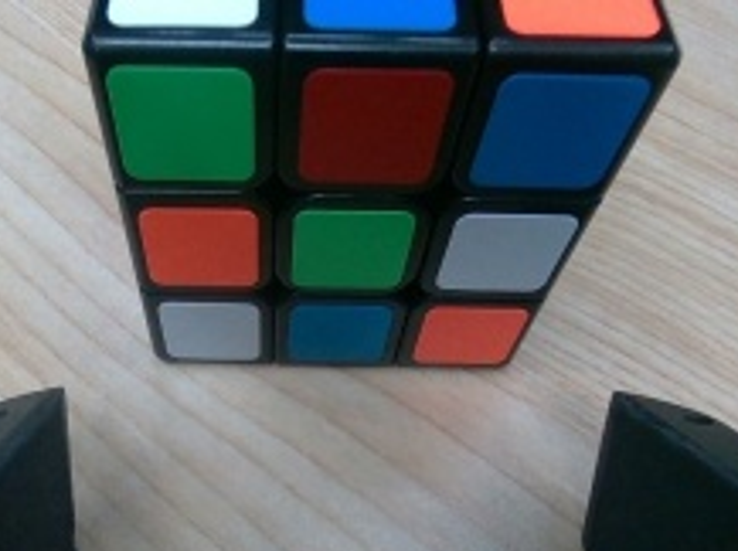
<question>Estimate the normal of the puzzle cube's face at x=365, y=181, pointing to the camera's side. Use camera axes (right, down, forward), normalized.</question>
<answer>x=0.07, y=0.77, z=-0.63</answer>
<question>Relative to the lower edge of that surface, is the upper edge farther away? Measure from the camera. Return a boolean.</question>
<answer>false</answer>
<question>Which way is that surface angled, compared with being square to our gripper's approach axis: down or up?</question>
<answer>down</answer>
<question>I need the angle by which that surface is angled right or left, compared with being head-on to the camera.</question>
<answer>5° right</answer>
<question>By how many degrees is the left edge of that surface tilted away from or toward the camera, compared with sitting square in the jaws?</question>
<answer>1° away</answer>
